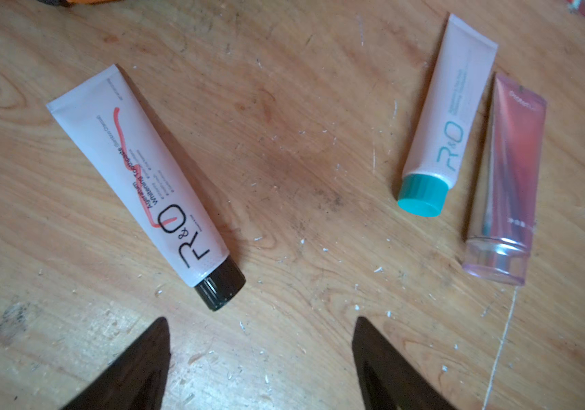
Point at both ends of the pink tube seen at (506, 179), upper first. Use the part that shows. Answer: (517, 68) and (495, 281)
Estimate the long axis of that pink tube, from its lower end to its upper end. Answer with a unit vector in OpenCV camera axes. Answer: [0.35, -0.88, 0.32]
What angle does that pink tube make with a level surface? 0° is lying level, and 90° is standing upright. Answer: 11°
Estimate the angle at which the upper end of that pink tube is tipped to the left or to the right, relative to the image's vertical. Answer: 6° right
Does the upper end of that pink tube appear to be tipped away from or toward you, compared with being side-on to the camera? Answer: away
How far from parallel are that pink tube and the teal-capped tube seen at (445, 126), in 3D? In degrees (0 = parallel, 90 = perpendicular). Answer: 4°
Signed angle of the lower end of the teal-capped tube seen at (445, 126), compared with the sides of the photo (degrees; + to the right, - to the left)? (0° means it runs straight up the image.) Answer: -17
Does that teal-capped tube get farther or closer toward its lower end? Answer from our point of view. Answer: closer
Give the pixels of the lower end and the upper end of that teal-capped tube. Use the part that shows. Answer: (417, 215) and (480, 10)
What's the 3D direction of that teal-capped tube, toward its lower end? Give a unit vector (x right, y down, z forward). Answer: [-0.42, 0.86, -0.29]
